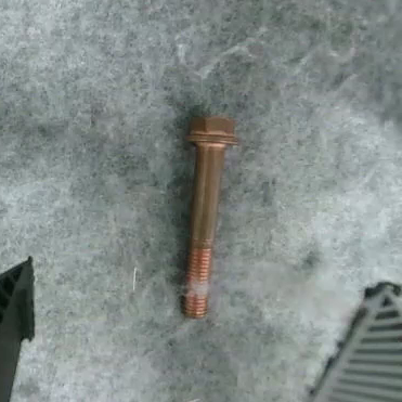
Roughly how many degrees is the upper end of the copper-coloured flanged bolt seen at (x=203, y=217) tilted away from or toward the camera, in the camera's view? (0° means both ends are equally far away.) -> Toward by 7°
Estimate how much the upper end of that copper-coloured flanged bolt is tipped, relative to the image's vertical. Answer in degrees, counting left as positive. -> -6
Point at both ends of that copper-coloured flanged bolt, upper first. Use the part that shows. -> (x=213, y=117) and (x=194, y=318)
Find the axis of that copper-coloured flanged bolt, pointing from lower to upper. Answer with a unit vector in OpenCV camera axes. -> x=0.09, y=-0.99, z=-0.08
